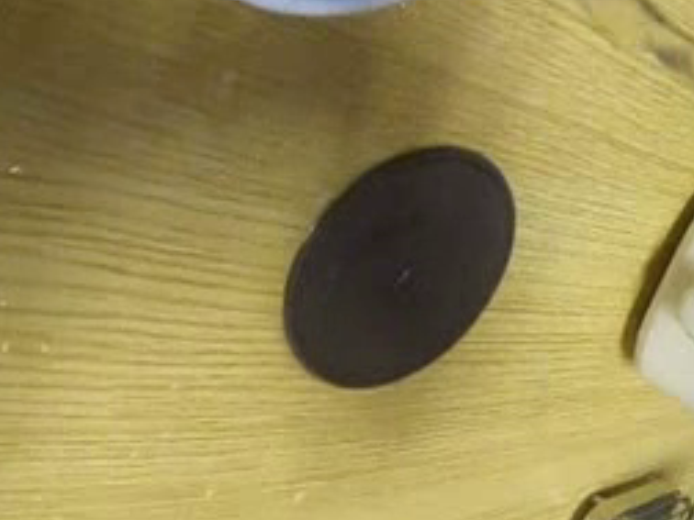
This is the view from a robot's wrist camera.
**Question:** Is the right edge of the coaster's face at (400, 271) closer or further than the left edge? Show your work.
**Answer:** Normal (right, down, forward): x=0.54, y=0.48, z=-0.69
Result: further

